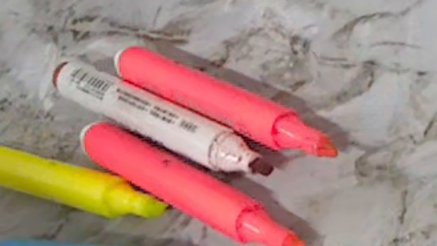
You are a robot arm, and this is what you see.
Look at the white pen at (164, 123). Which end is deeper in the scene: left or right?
left
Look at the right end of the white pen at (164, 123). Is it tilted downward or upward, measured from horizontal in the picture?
down
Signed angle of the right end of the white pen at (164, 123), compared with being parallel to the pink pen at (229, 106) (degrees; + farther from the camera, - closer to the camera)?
0
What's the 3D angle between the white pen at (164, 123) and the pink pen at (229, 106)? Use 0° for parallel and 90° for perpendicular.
1 degree
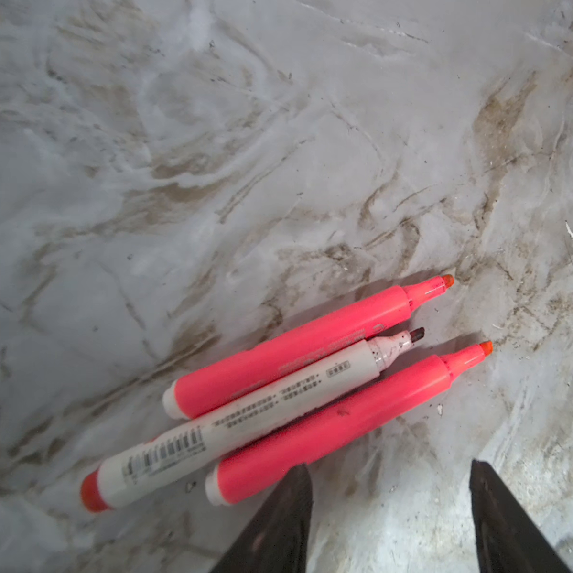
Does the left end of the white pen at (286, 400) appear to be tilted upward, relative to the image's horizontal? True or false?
false
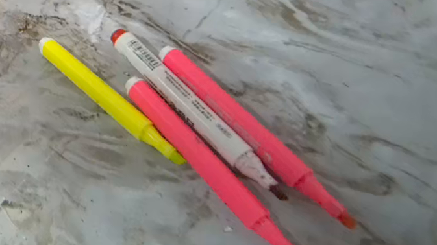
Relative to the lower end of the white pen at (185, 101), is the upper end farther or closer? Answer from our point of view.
farther
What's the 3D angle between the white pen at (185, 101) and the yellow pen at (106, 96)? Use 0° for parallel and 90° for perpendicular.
10 degrees
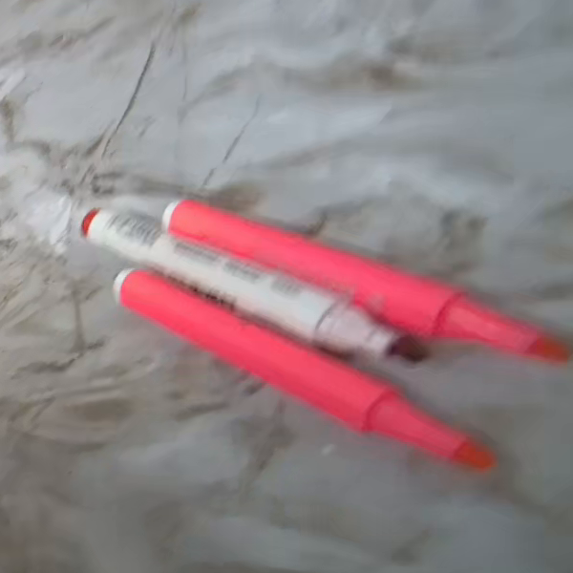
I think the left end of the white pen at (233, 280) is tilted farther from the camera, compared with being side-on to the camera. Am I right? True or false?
true
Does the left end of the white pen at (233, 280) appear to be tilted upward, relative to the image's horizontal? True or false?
true
